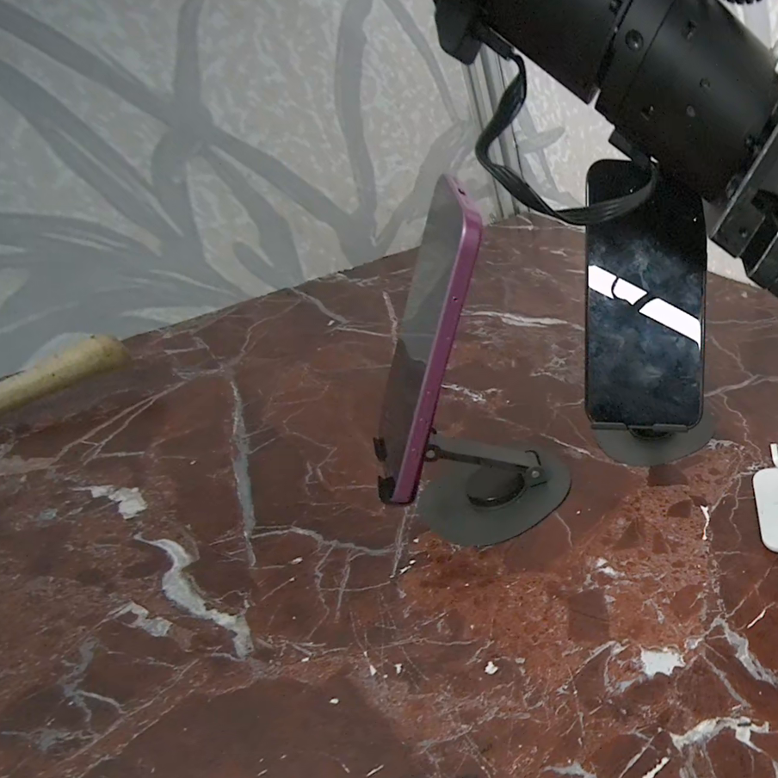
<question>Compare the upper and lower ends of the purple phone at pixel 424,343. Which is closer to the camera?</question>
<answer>The upper end</answer>
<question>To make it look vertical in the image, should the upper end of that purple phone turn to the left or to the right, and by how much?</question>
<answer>Turn it 13 degrees to the left</answer>
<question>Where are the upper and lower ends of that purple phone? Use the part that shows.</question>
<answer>462,181 and 387,502</answer>
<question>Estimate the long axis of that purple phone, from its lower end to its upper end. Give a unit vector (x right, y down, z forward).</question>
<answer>x=0.21, y=-0.90, z=-0.38</answer>
